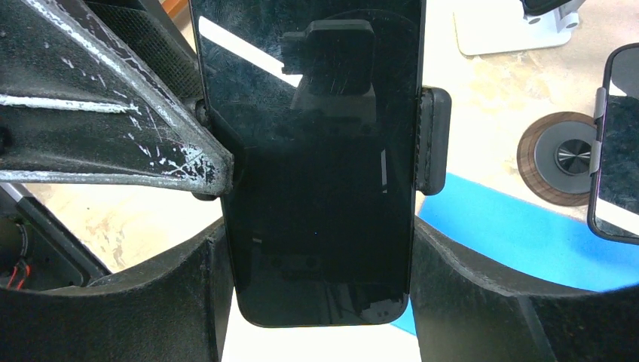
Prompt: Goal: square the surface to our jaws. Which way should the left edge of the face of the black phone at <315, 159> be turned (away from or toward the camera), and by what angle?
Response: 0 degrees

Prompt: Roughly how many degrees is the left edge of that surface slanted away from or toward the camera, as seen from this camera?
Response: 2 degrees away from the camera

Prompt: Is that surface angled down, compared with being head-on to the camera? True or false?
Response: true

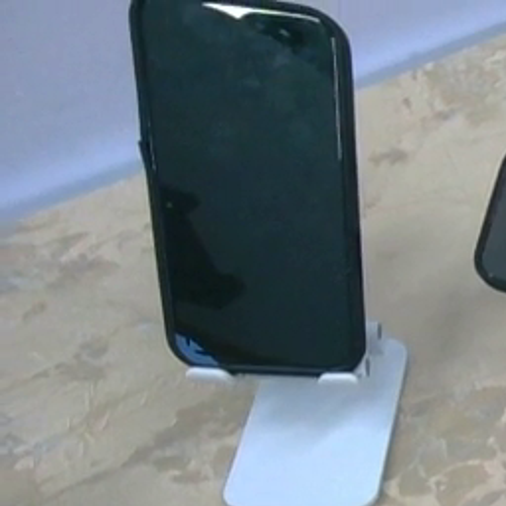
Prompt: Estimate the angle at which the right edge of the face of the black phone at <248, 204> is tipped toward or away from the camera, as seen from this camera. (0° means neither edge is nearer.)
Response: 19 degrees toward the camera

